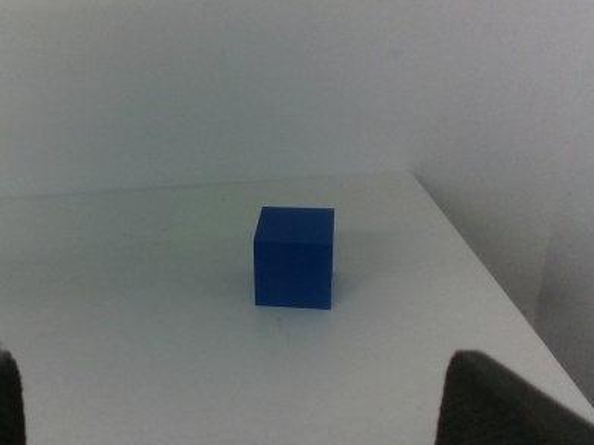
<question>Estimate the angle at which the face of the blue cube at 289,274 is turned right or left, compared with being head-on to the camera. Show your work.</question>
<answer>Normal (right, down, forward): x=-0.05, y=0.52, z=-0.85
Result: left by 5 degrees</answer>
